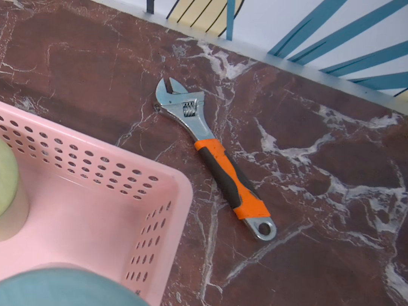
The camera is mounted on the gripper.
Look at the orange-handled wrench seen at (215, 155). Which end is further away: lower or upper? The upper end.
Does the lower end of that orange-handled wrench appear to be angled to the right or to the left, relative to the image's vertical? To the right.
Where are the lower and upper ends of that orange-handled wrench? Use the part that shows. (269, 240) and (165, 76)
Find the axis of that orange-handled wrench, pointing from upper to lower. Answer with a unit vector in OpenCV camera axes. x=0.53, y=0.83, z=-0.16
